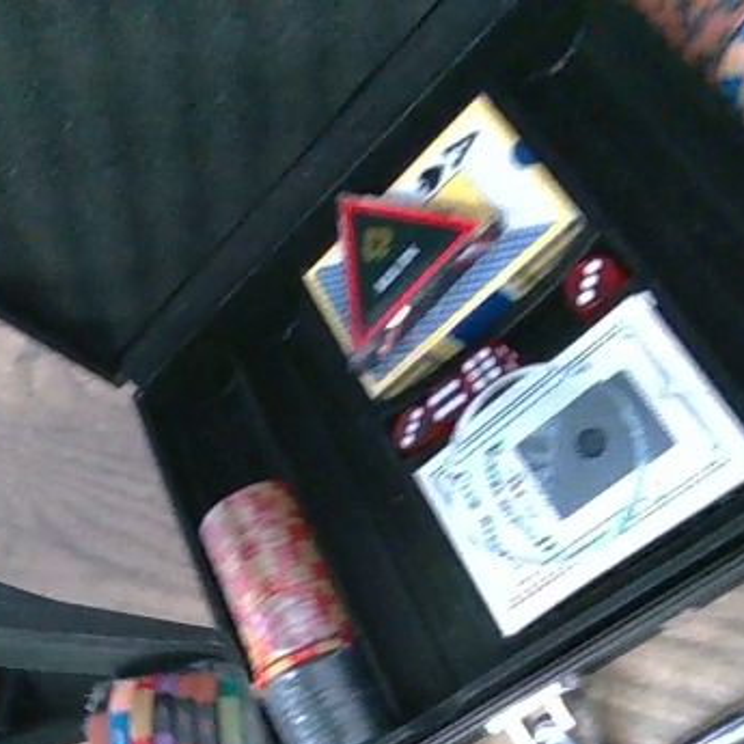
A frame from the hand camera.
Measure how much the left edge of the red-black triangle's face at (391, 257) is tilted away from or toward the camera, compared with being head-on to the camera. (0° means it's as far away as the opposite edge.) Away from the camera by 35°.
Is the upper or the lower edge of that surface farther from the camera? The upper edge.
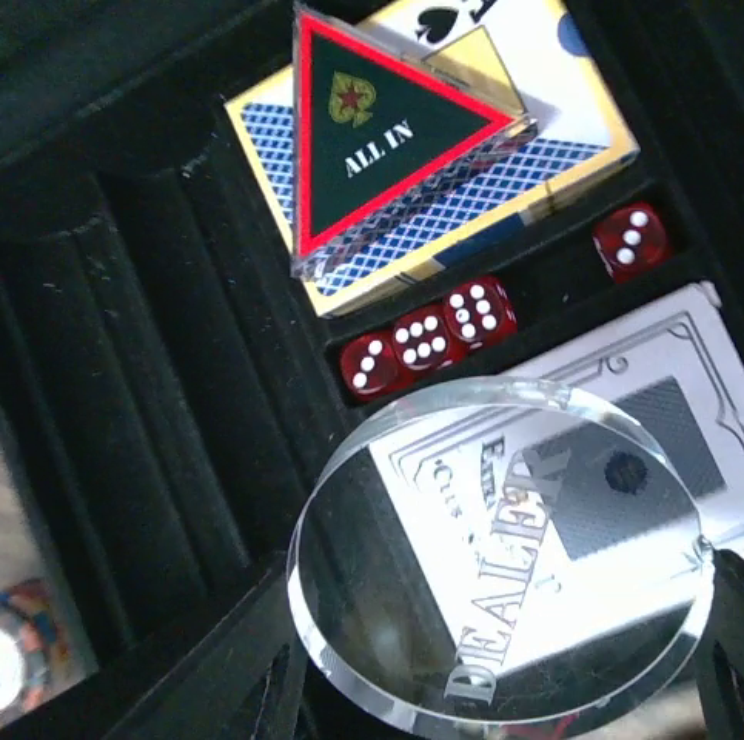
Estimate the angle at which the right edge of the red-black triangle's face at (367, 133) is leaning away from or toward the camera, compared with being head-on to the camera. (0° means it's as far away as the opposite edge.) Toward the camera by 21°.
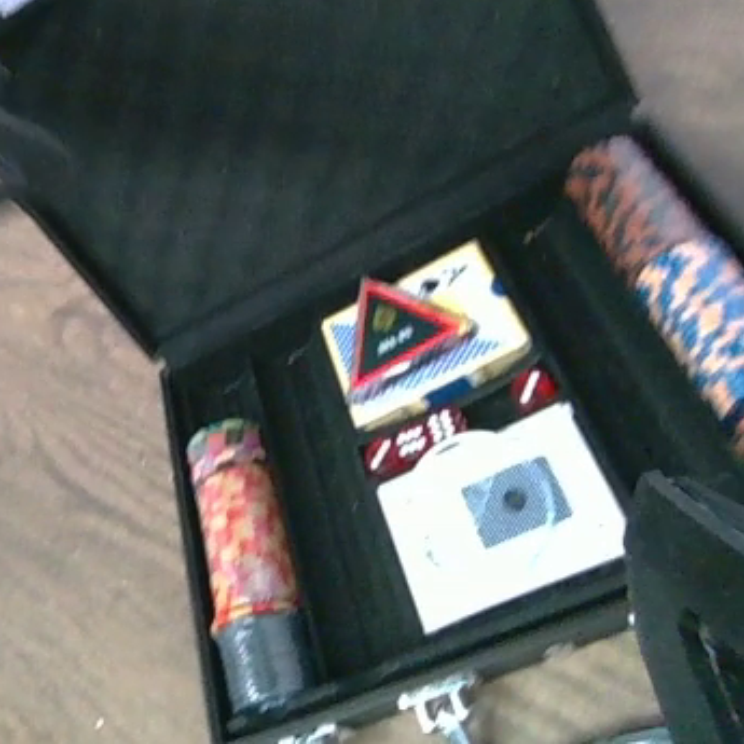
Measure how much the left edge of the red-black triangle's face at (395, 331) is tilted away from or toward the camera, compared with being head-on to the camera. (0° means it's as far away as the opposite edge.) Away from the camera by 25°.
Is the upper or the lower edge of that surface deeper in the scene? The upper edge.
